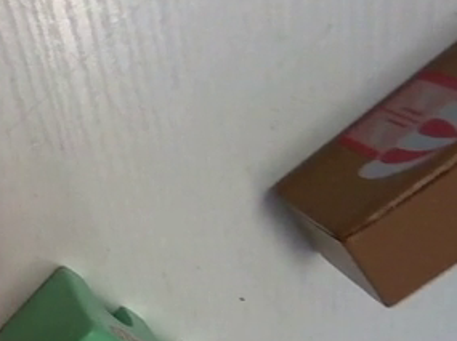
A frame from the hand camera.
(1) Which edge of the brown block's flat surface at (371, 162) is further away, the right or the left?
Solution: left
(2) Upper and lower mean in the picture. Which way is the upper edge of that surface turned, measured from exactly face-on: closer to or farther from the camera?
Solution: farther
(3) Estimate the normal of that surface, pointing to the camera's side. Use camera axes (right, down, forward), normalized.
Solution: x=-0.49, y=-0.66, z=-0.57
